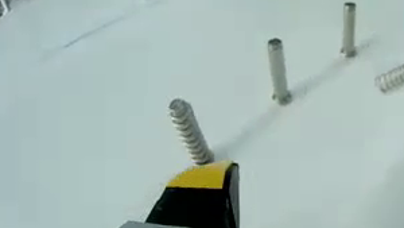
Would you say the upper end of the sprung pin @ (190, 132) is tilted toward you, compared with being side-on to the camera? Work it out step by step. Ends: upper (175, 98); lower (206, 165)
Axis, lower to upper (right, down, forward): [-0.27, -0.71, -0.65]
Result: Yes.
